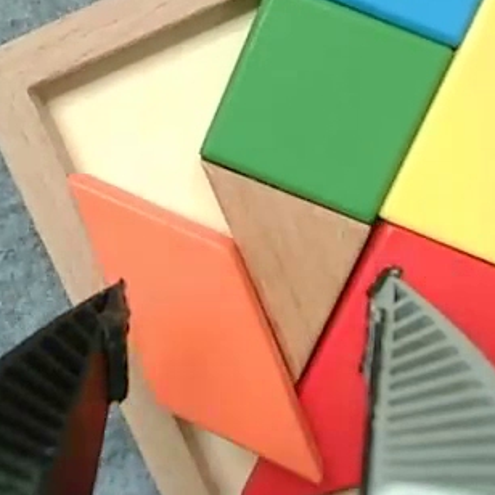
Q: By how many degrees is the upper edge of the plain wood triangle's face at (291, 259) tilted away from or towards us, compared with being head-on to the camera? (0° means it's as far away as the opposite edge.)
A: Towards us by 14°.
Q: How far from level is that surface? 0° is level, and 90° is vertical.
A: 2°.
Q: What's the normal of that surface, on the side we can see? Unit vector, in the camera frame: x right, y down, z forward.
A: x=-0.03, y=0.23, z=-0.97
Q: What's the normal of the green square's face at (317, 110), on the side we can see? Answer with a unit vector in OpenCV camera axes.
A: x=-0.02, y=0.21, z=-0.98
